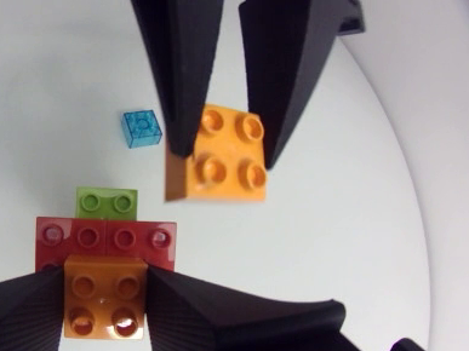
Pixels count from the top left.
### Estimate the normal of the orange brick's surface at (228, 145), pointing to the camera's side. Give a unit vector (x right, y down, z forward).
(0.54, -0.19, -0.82)

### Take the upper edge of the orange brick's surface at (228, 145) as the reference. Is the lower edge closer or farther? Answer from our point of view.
closer

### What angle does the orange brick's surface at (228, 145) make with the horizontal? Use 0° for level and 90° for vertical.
13 degrees

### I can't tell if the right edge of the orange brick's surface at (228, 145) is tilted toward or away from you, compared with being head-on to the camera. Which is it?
away

